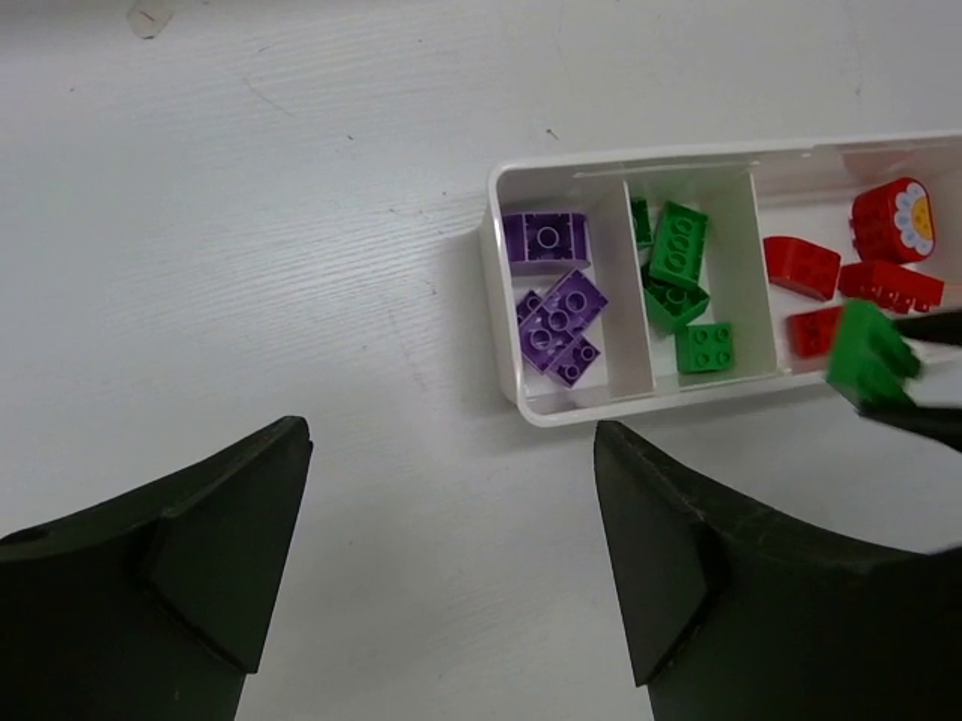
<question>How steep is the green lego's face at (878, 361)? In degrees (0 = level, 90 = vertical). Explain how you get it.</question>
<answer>Normal (right, down, forward): [0.54, 0.10, -0.84]
Up: [0.22, -0.04, -0.98]
Result: 22 deg</answer>
